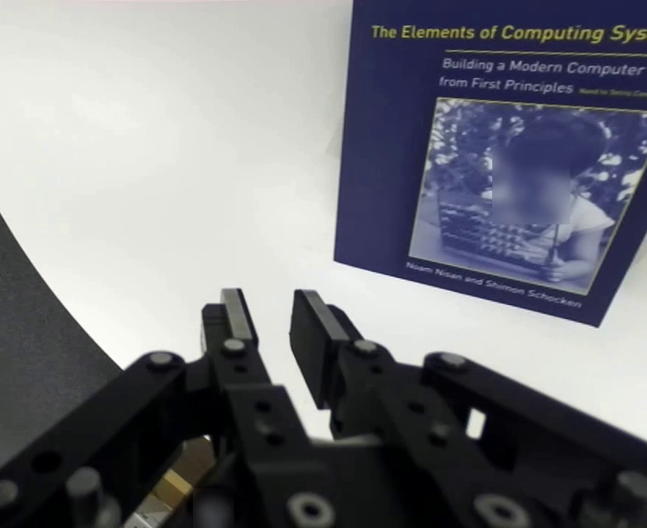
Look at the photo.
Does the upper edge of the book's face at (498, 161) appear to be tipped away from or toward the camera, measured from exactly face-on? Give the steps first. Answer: Normal (right, down, forward): x=-0.36, y=0.54, z=-0.76
Result: toward
